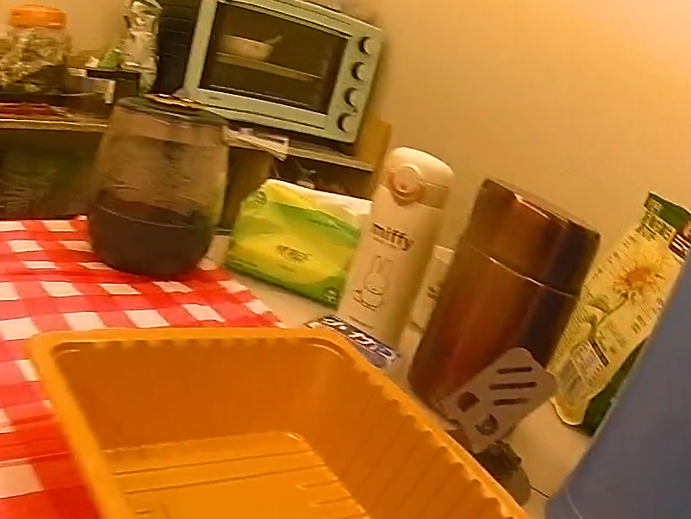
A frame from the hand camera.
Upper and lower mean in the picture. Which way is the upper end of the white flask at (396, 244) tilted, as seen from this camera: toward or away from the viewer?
Toward the viewer.
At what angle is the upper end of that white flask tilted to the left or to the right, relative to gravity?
To the left by 3 deg.
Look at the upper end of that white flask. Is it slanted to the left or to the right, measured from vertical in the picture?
To the right.
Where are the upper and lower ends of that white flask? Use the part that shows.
(422, 152) and (368, 336)
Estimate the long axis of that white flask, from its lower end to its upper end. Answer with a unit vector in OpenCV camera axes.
[0.27, -0.92, -0.27]
